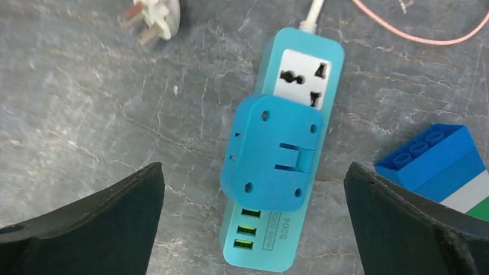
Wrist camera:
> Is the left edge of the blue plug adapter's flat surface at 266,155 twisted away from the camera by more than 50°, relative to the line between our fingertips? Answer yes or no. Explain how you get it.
Normal (right, down, forward): x=0.45, y=0.14, z=-0.88
Line between the fingertips: x=1.00, y=0.00, z=-0.04
Result: no
